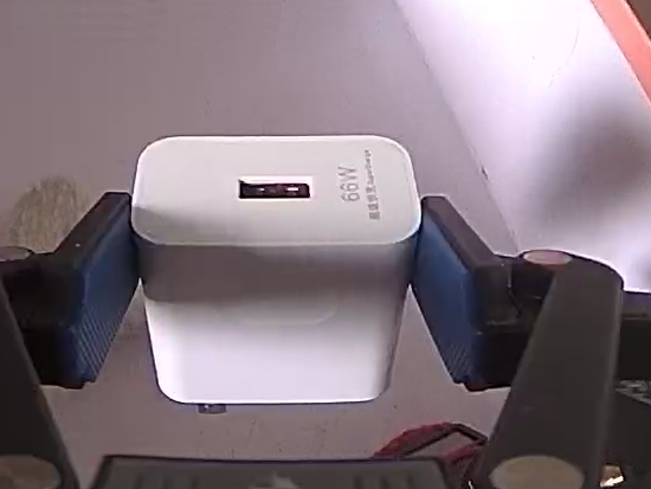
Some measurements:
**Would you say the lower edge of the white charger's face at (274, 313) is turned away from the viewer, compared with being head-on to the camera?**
yes

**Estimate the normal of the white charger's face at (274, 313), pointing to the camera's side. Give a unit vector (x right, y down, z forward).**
[0.02, 0.64, -0.77]

